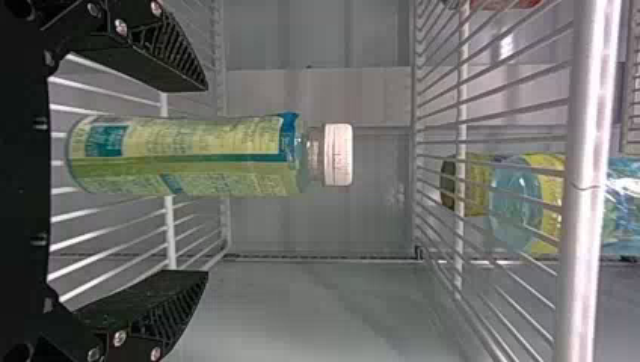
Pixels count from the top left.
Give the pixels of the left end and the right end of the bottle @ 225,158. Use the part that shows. 67,157 and 352,159
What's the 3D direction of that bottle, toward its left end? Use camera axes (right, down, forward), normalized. x=-1.00, y=-0.01, z=0.03
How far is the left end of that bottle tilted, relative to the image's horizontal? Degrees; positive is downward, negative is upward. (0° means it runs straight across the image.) 0
